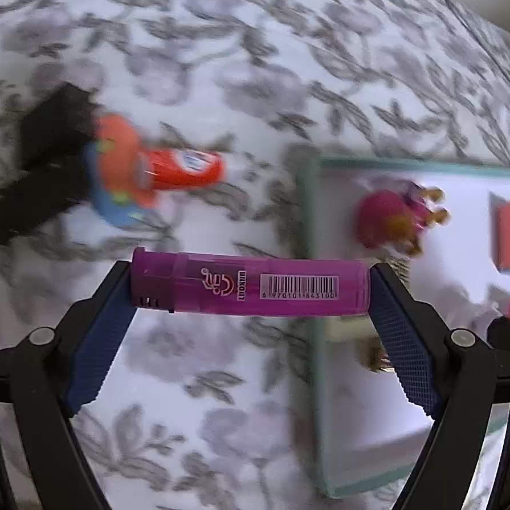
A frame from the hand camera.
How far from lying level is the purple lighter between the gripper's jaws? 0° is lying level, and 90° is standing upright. 8°
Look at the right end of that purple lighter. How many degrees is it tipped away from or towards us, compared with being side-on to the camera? away by 4°
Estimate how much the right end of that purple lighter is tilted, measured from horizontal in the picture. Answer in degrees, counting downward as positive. 4
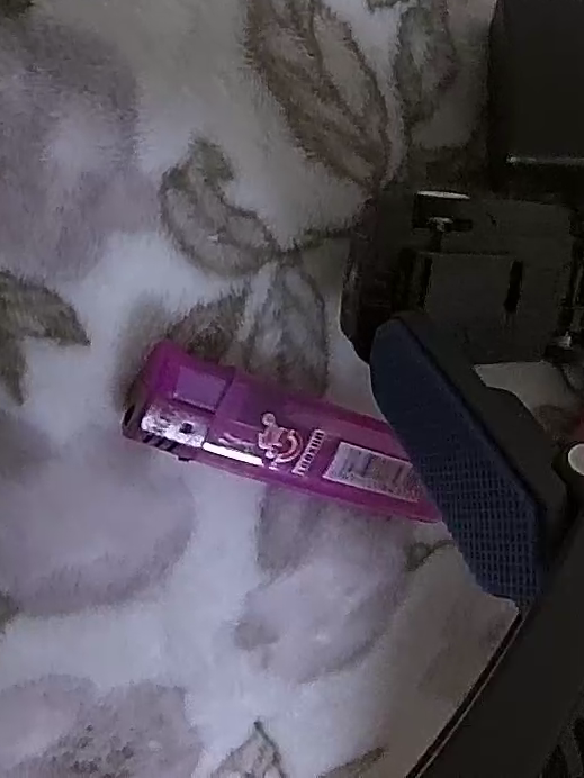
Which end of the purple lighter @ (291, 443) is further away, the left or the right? right
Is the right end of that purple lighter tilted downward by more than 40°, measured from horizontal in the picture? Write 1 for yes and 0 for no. 0
